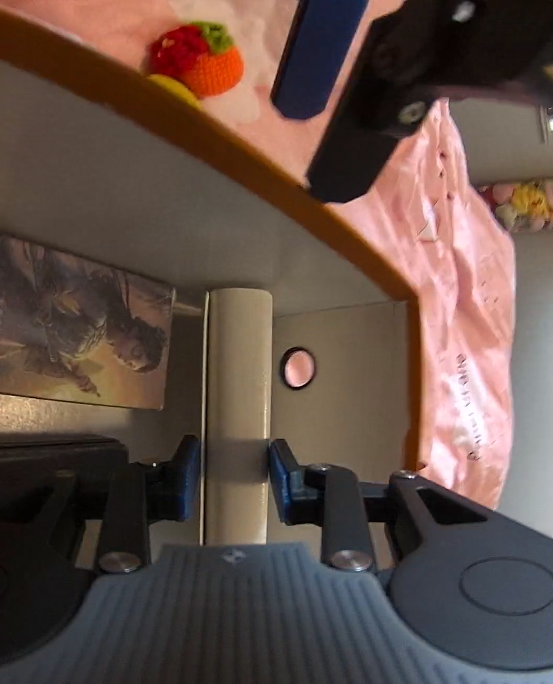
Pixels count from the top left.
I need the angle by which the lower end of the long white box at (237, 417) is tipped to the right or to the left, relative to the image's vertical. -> To the left by 3 degrees.
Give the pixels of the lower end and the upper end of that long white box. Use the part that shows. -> (230, 546) and (244, 288)
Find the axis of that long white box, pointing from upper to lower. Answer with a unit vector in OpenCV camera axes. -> (-0.03, 0.97, -0.25)
